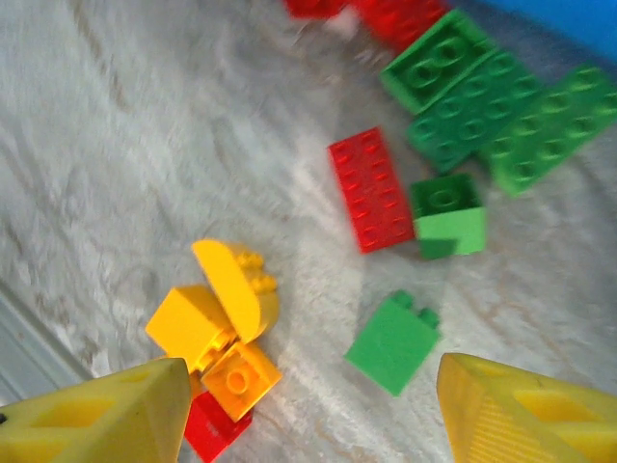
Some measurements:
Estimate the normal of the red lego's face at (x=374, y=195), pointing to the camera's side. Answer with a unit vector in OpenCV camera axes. (-0.27, -0.07, -0.96)
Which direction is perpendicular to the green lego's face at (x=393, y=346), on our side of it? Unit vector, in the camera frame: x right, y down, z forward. (-0.27, -0.08, -0.96)
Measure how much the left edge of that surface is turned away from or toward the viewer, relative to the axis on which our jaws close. Away by 15 deg.
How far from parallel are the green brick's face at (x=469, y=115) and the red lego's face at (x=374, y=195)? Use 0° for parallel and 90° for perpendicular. 1 deg.
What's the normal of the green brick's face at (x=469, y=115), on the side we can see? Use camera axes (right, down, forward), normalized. (-0.27, -0.05, -0.96)
